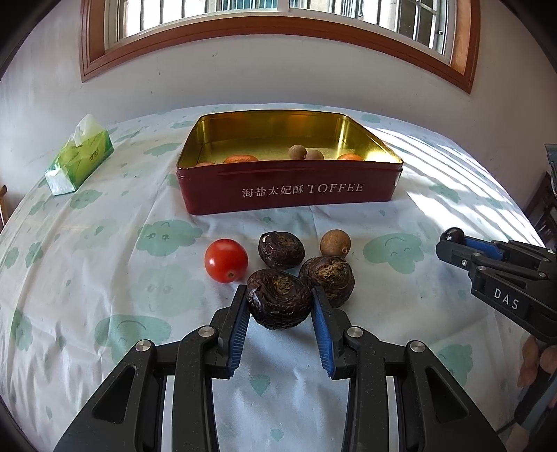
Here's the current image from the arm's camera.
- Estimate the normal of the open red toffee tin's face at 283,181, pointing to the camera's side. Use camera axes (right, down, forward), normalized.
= (0.17, 0.68, -0.71)
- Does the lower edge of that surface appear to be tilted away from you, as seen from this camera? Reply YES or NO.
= YES
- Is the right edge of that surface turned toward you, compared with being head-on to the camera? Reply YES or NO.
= NO
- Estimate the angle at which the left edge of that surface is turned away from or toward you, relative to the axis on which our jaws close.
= Toward by 10°
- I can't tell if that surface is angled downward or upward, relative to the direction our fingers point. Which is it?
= Down
